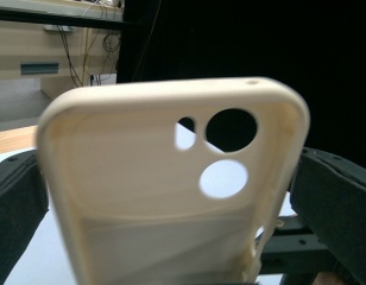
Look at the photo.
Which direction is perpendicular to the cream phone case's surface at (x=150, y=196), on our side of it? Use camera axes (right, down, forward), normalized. (0.25, 0.49, -0.83)
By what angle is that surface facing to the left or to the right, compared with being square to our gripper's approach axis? Right by 7°
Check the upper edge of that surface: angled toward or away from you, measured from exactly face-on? Toward
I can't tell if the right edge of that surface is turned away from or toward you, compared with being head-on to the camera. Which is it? Away
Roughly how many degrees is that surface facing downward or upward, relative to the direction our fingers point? Down by 11°
